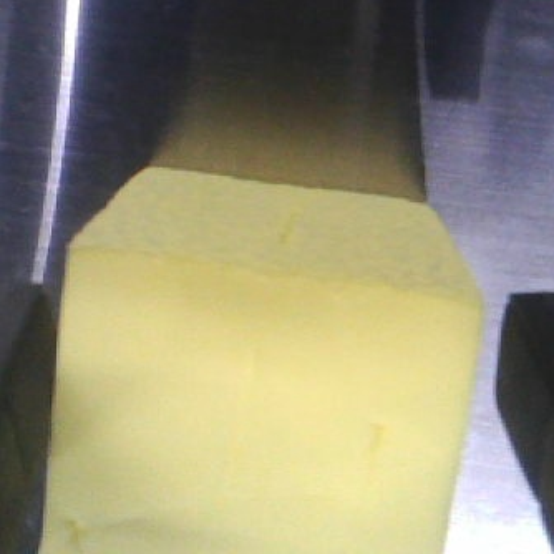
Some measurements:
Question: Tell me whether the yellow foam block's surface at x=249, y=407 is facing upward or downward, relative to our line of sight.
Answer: down

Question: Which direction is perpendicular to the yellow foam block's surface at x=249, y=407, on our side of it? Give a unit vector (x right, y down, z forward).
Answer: x=-0.05, y=0.30, z=-0.95

